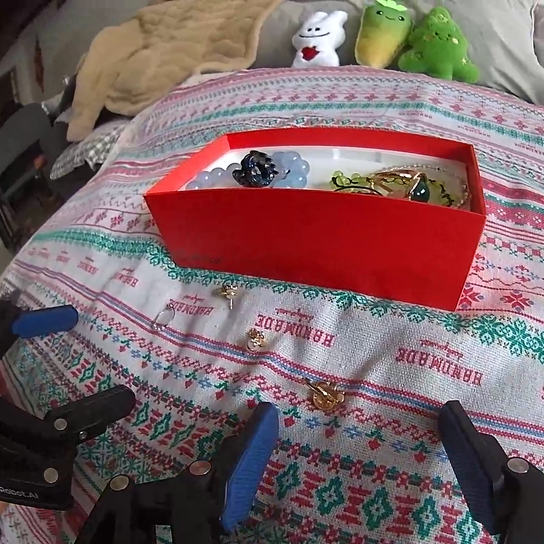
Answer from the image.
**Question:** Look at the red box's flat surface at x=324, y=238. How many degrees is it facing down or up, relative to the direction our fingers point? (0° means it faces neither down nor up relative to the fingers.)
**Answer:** 38° down

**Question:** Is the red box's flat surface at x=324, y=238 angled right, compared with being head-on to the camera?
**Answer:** no

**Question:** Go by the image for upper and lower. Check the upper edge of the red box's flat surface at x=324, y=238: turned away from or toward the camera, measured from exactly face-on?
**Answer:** toward the camera

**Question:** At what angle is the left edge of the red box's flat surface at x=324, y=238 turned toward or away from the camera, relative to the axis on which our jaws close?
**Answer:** 14° away from the camera

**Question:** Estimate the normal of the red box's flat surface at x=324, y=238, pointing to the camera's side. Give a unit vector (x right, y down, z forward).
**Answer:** x=-0.42, y=0.65, z=-0.63

